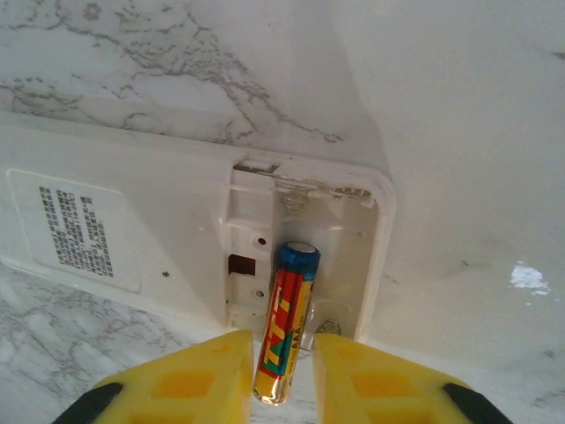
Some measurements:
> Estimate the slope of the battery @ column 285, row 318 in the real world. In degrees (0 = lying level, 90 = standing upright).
11°
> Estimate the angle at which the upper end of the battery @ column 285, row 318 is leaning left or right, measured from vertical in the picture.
11° right
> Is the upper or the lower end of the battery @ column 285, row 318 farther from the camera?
The lower end
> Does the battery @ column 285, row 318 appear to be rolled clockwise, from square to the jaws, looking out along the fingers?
Yes
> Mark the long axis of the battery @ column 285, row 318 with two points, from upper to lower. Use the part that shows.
column 299, row 242 and column 269, row 404
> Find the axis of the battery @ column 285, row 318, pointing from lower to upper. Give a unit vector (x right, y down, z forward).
(0.16, -0.95, -0.27)
